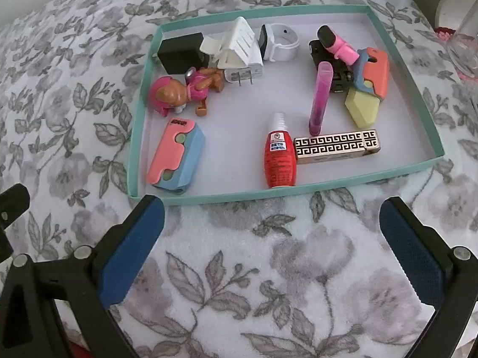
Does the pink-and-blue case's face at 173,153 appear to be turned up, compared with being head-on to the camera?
yes
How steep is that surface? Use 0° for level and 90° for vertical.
3°
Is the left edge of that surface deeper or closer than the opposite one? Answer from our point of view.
deeper
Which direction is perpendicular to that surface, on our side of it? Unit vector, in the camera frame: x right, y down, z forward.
x=-0.10, y=-0.27, z=-0.96
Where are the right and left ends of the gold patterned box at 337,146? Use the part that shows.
379,141 and 294,151
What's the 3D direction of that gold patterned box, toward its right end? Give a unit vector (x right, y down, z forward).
x=0.99, y=-0.08, z=-0.14
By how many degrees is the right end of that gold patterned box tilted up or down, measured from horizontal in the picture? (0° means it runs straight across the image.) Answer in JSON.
{"direction": "up", "degrees": 7}
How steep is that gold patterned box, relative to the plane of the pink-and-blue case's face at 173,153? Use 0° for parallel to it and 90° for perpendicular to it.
3°
